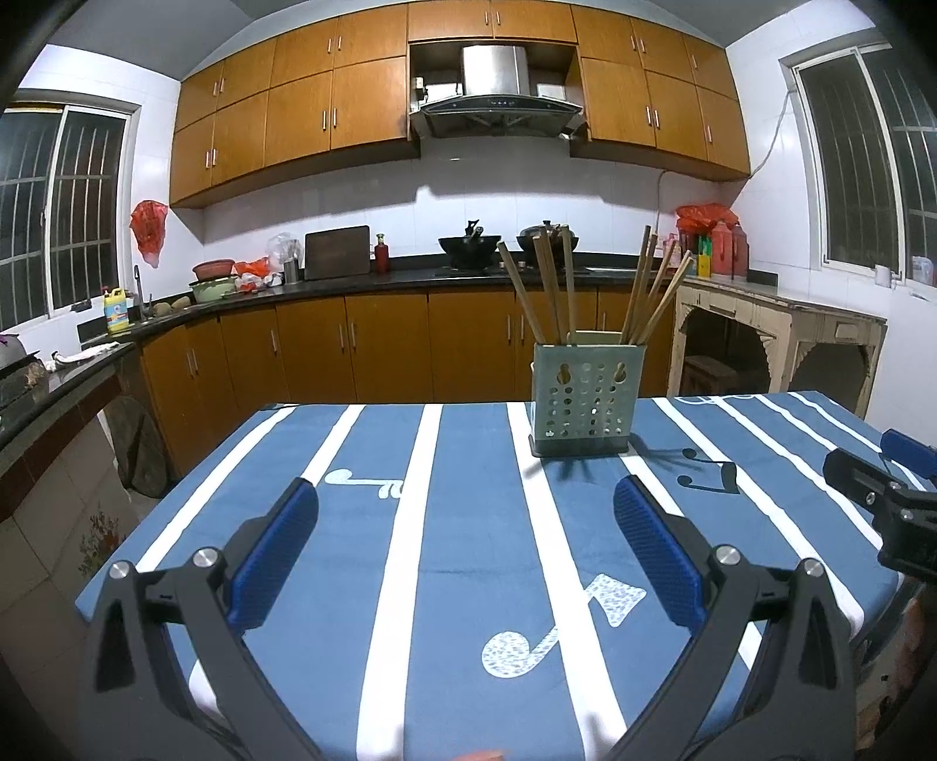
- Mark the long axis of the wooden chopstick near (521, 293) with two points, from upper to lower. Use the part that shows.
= (499, 241) and (542, 344)
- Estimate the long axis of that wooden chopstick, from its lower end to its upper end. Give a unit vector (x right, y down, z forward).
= (-0.41, -0.73, -0.54)
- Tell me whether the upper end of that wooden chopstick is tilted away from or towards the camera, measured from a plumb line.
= towards
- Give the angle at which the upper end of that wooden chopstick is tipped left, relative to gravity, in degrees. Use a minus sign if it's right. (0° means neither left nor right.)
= 22
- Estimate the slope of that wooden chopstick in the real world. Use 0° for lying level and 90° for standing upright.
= 62 degrees
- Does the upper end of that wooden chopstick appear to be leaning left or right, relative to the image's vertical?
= left
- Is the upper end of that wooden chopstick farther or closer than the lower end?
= closer
